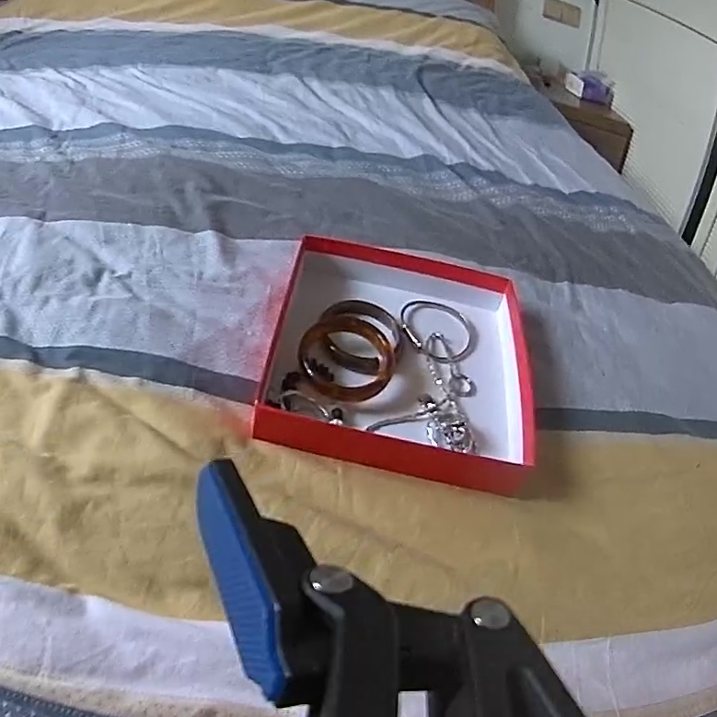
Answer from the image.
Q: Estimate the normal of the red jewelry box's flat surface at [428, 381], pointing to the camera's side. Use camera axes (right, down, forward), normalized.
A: [0.23, -0.68, -0.70]
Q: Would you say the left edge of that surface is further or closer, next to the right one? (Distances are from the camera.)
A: Closer
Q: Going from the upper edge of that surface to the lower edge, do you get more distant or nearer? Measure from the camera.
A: Nearer
